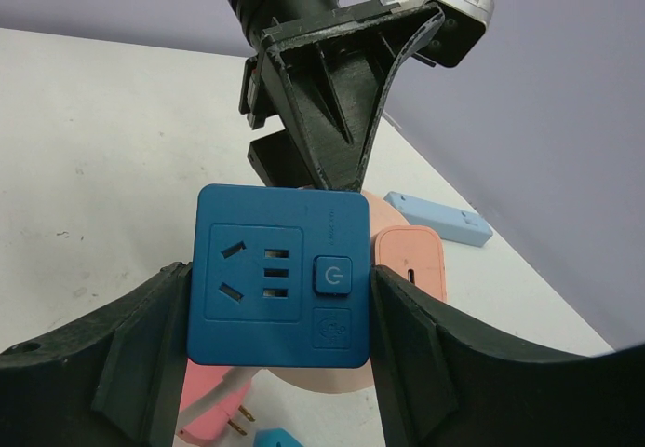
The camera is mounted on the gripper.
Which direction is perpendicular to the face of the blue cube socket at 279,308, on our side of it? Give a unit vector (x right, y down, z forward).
x=0.18, y=-0.12, z=-0.98
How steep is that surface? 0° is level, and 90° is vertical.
42°
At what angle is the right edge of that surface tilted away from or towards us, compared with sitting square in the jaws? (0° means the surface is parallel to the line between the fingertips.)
Away by 5°
